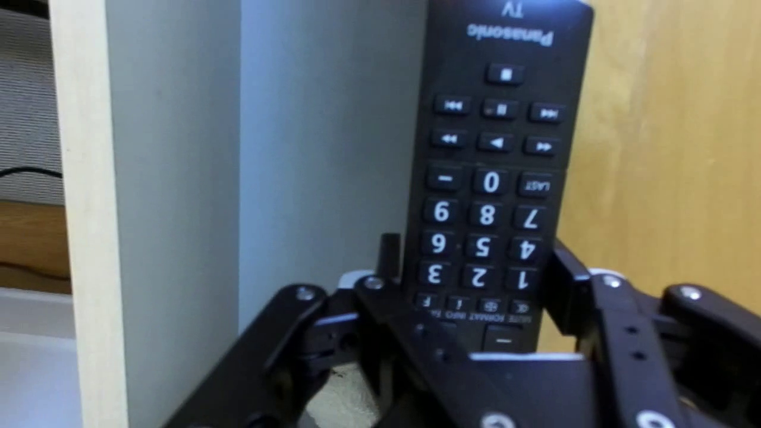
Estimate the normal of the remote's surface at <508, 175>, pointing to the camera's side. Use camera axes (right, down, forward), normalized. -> x=0.00, y=0.20, z=-0.98
